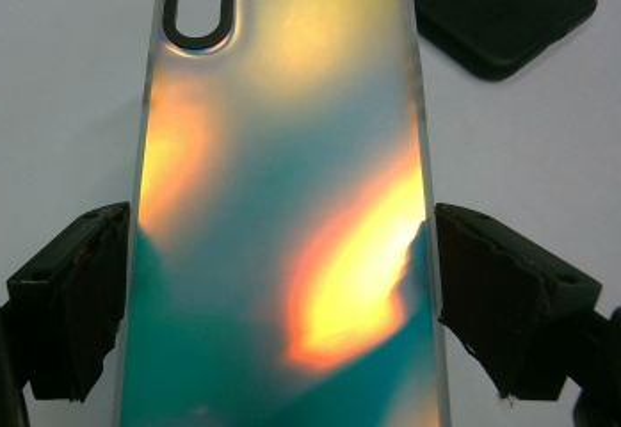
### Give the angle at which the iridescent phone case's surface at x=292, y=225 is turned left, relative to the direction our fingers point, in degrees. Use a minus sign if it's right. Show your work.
Normal (right, down, forward): [0.16, -0.24, -0.96]
Fingers: [-0.16, -0.30, 0.94]
Result: 1

